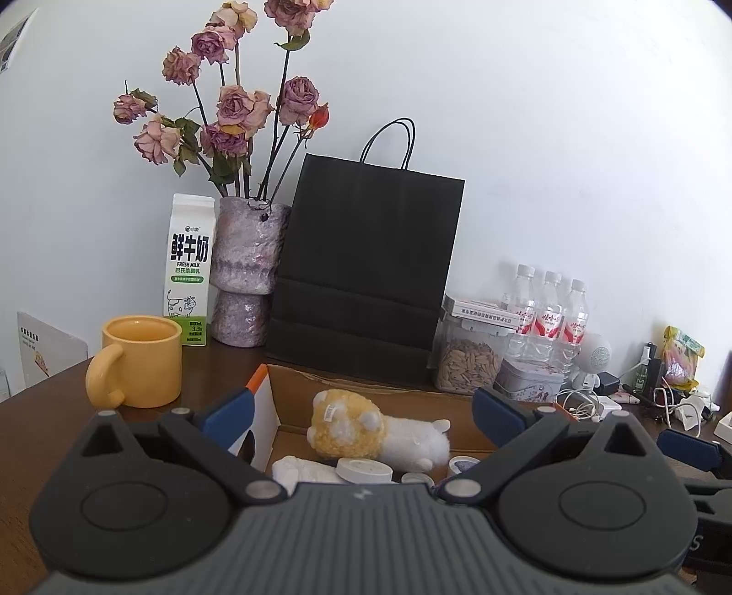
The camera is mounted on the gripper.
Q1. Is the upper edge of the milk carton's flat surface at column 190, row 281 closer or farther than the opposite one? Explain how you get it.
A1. Normal (right, down, forward): [0.57, 0.21, -0.80]
Result: closer

